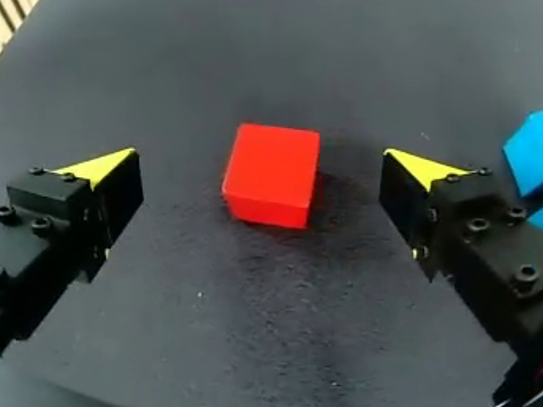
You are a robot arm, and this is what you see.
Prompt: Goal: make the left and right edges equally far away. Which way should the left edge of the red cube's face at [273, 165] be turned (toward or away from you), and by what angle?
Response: Turn it toward me by 6 deg.

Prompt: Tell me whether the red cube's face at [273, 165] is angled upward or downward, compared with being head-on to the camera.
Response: Upward.

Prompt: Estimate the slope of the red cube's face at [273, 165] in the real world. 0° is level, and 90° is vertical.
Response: 5 deg.

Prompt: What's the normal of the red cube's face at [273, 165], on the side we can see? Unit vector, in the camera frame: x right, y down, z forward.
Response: [-0.10, -0.25, -0.96]

